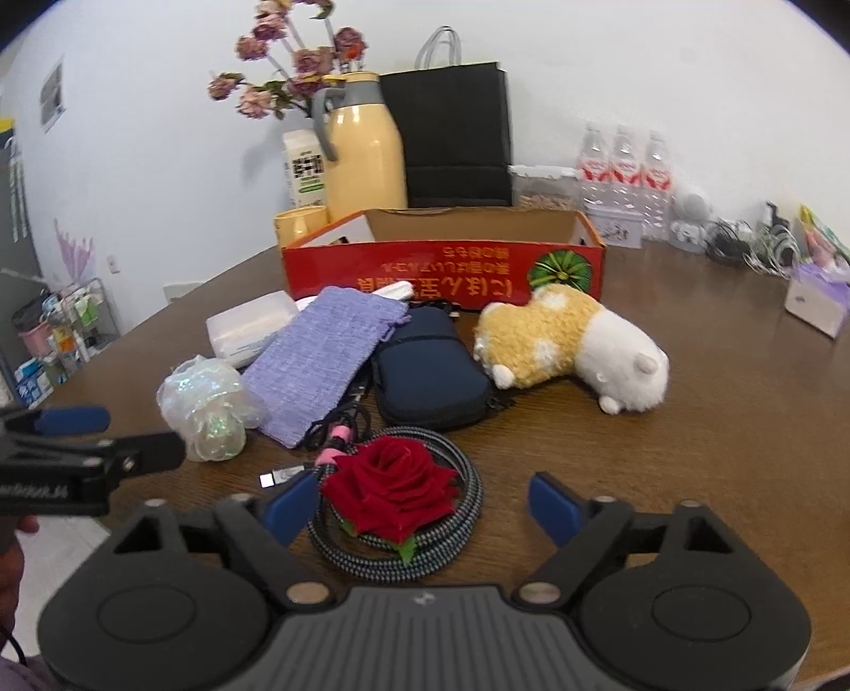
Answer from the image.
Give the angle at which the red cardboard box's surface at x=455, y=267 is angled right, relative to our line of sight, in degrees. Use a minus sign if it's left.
-11
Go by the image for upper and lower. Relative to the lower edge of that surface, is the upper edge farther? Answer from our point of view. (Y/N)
N
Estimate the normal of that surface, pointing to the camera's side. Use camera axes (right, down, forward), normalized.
[-0.25, 0.50, -0.83]
